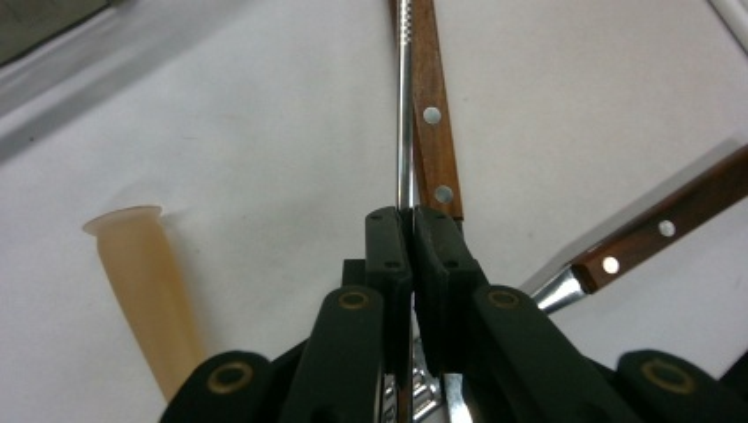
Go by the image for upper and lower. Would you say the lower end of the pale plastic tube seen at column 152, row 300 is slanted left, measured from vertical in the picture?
No

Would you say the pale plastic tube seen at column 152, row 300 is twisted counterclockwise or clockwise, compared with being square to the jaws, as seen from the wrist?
Counterclockwise

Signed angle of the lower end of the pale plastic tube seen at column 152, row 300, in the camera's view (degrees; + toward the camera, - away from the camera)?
-2

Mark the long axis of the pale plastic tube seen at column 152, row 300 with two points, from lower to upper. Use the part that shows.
column 189, row 388 and column 115, row 211

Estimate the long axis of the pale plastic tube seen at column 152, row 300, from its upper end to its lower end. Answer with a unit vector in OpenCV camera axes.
x=0.36, y=0.93, z=0.04

